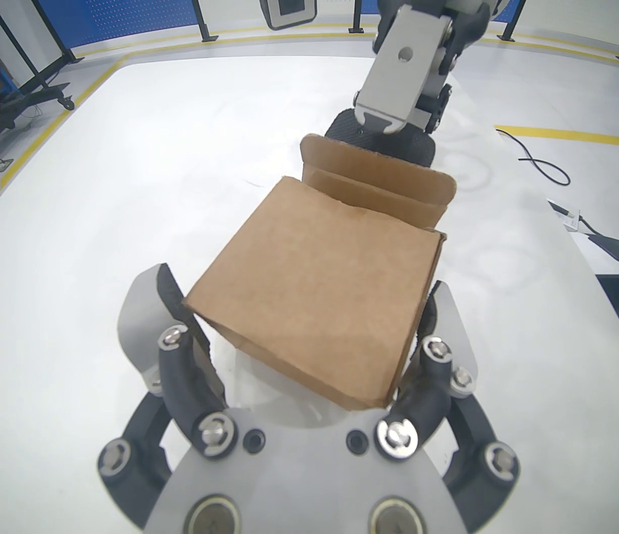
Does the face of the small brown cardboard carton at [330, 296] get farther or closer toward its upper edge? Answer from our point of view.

farther

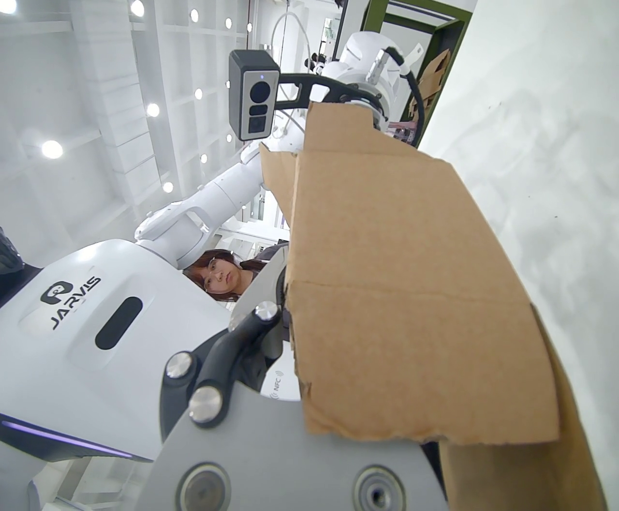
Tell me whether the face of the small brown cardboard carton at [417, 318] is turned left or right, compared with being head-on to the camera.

right

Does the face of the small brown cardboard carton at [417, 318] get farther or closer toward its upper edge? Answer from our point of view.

farther

